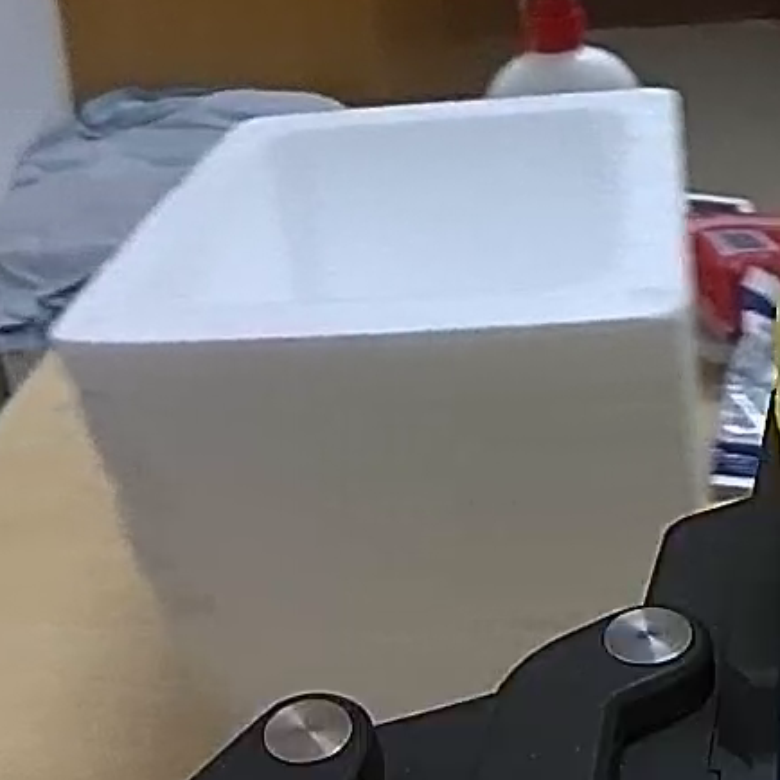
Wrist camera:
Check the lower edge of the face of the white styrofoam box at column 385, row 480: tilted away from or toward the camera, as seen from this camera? Away.
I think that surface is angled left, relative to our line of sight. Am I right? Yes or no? Yes.
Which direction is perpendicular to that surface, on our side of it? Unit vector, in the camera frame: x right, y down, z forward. (-0.20, 0.54, -0.82)
